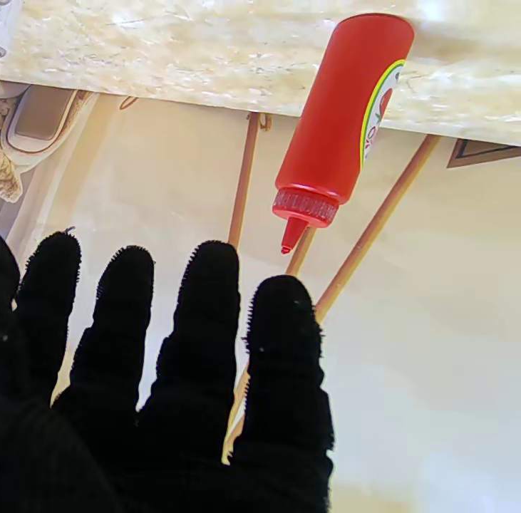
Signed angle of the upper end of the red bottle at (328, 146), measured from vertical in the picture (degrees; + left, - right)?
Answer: -24
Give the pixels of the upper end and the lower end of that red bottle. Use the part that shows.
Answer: (385, 14) and (281, 252)
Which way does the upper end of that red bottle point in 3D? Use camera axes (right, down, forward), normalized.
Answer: x=0.37, y=-0.93, z=0.03
